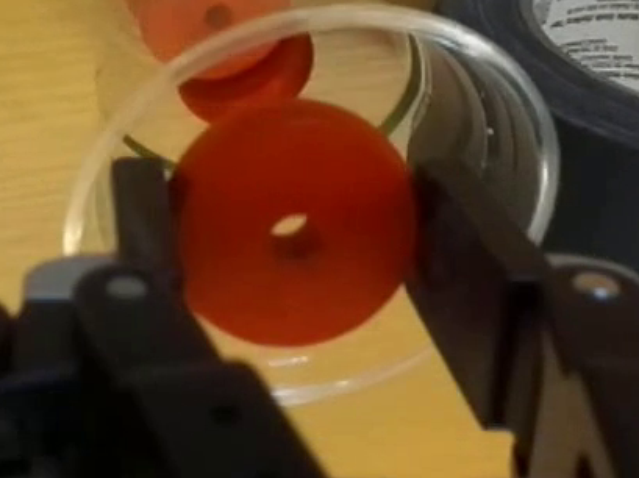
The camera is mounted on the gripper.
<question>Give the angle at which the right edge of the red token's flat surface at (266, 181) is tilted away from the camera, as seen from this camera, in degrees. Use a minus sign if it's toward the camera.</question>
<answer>10</answer>
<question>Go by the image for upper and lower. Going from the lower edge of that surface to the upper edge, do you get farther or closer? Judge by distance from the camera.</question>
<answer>Closer</answer>
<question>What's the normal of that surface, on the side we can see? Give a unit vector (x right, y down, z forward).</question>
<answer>[0.20, 0.39, -0.90]</answer>
